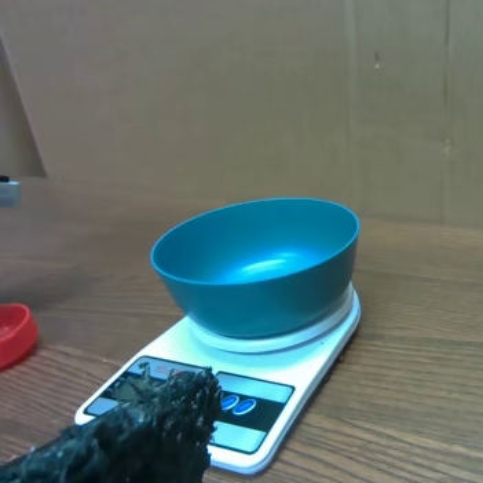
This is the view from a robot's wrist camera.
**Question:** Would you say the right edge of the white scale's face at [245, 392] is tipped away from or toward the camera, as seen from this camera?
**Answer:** toward

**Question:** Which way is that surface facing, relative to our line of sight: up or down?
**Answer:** up

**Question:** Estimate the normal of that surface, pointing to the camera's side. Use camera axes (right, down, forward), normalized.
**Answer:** [-0.22, -0.85, -0.47]

